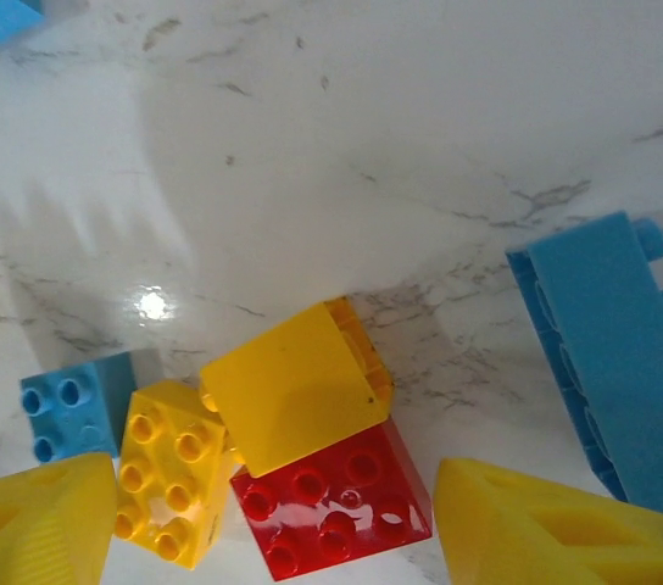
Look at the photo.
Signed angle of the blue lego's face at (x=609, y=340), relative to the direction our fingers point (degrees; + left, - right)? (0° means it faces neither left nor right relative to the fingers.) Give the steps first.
Normal (right, down, forward): (-0.20, 0.05, -0.98)
Fingers: (-0.10, -0.41, 0.91)
Result: 19

